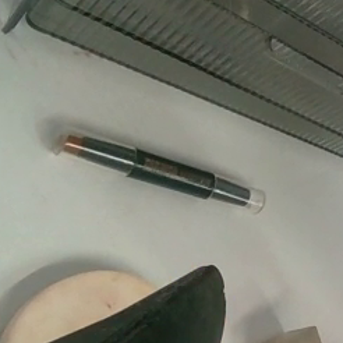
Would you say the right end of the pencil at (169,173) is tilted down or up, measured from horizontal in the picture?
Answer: Down
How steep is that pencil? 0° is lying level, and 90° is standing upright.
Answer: 1 deg
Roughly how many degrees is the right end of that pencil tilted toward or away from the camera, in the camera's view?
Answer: 23 deg away from the camera
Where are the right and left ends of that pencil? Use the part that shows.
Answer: (264,203) and (62,140)
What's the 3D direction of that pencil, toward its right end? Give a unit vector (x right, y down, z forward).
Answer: [0.88, 0.29, 0.39]
